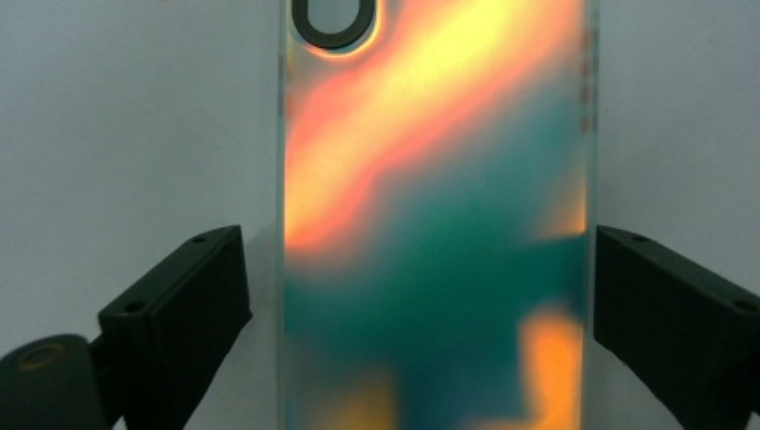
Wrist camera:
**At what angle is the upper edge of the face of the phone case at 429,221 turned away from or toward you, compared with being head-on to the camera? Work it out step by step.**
Normal (right, down, forward): (-0.05, 0.00, -1.00)
Result: 1° toward.

